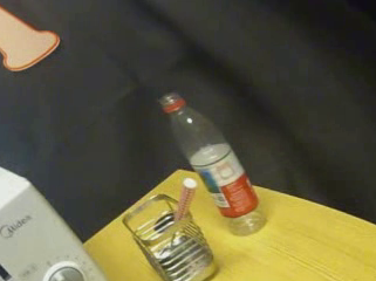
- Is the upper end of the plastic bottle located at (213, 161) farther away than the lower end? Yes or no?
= no
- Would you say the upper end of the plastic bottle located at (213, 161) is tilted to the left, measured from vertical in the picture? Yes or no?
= yes
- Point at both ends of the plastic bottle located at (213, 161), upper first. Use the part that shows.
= (165, 95) and (252, 232)
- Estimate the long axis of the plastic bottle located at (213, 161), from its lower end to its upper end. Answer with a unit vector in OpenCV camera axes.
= (-0.50, -0.86, -0.11)
